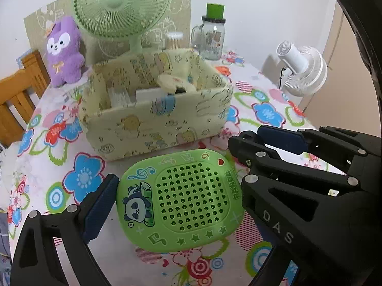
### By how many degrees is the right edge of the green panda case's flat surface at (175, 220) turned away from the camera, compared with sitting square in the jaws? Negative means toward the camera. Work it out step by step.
Normal (right, down, forward): (0.08, -0.53, -0.84)
Line between the fingertips: (1.00, 0.00, 0.09)
Result: 0

